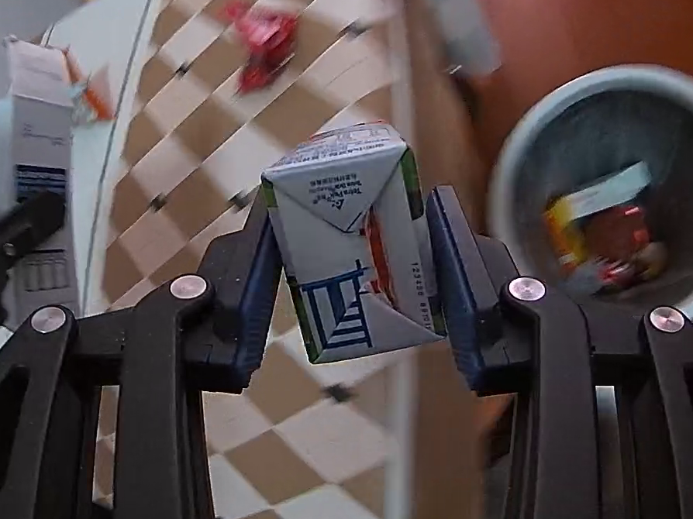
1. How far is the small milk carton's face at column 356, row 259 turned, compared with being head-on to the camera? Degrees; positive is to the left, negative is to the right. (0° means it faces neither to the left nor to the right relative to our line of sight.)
-2
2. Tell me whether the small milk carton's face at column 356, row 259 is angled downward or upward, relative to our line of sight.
down
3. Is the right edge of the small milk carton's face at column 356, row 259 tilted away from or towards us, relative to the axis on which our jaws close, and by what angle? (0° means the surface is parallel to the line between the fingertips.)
away by 2 degrees
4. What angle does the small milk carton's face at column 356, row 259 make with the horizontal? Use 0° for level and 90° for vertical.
35 degrees
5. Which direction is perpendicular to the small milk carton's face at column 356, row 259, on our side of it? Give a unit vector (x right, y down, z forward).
(0.02, 0.28, -0.96)
